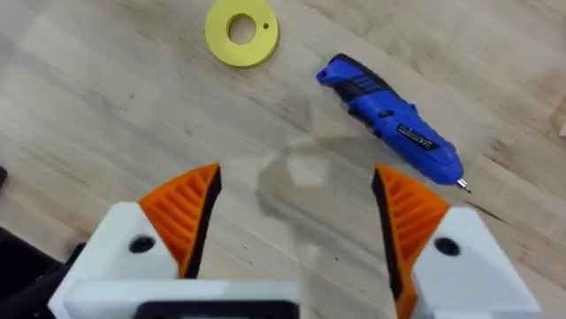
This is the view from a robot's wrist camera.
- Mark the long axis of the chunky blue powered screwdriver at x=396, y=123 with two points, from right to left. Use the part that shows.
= x=469, y=192 and x=329, y=60
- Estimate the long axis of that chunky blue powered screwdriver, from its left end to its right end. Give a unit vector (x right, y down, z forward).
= x=0.70, y=0.70, z=-0.10
